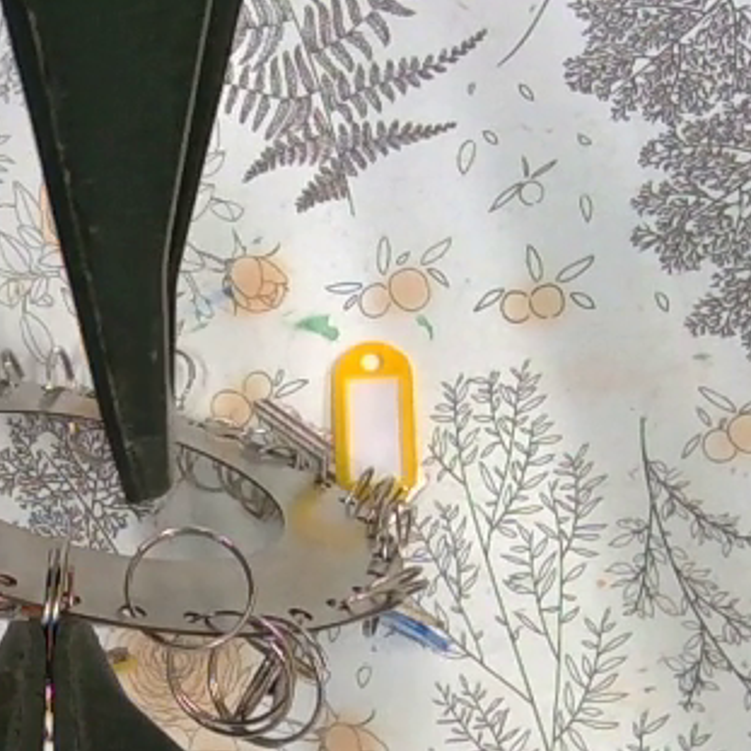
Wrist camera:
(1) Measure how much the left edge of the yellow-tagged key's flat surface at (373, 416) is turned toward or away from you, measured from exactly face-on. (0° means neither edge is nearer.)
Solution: 1° toward
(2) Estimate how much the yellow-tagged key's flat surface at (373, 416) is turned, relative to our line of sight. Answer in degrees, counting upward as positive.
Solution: 10
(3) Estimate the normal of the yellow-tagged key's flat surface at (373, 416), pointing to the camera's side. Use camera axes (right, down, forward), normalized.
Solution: [0.02, -0.21, -0.98]
